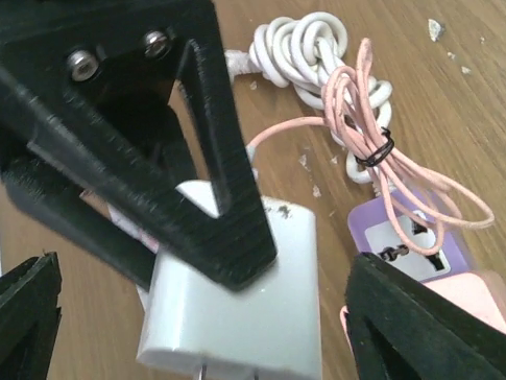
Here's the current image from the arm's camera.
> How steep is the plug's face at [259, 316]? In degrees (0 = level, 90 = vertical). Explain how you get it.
Normal (right, down, forward): [0.37, -0.34, -0.87]
Up: [-0.52, -0.11, -0.85]
Result: 55 deg.
